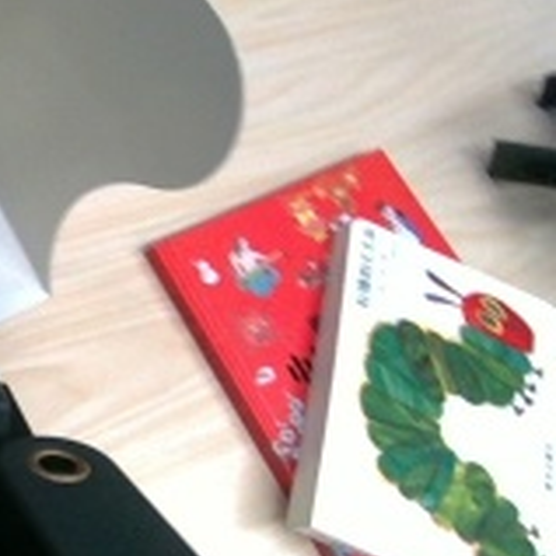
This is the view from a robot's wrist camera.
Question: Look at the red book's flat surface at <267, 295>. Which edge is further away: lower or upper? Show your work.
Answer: Normal (right, down, forward): (0.62, -0.33, -0.71)
Result: upper

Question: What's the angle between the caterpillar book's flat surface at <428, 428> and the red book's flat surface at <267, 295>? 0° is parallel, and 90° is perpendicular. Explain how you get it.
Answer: Normal (right, down, forward): (0.61, -0.36, -0.70)
Other normal: (0.62, -0.33, -0.71)
Result: 2°

